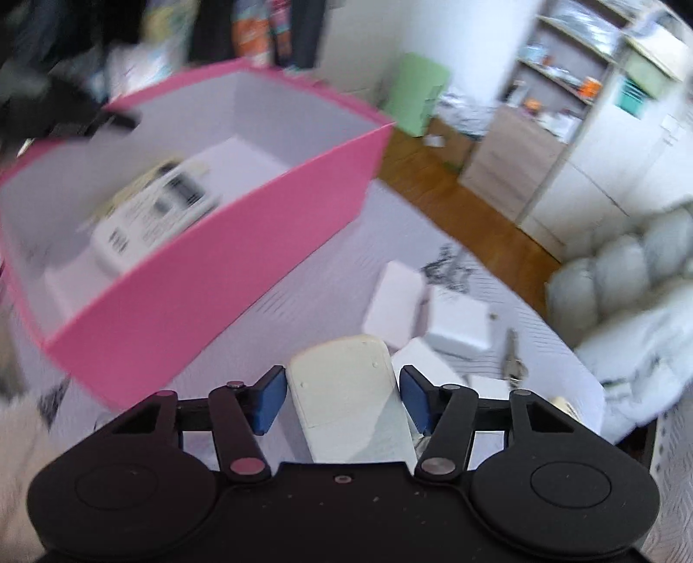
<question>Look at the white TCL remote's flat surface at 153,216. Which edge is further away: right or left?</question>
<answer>The right edge</answer>
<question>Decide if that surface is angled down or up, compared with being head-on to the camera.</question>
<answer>Up</answer>
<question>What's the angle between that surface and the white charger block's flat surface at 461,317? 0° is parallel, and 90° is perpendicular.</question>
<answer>22°</answer>
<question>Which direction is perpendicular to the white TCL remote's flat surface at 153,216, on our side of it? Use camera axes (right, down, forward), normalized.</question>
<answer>(0.52, -0.57, -0.63)</answer>
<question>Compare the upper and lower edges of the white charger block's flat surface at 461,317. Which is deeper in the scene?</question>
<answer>The upper edge</answer>
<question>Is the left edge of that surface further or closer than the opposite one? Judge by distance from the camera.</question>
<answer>Closer</answer>
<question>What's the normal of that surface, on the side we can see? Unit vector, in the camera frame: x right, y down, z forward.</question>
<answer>(0.18, -0.58, -0.80)</answer>
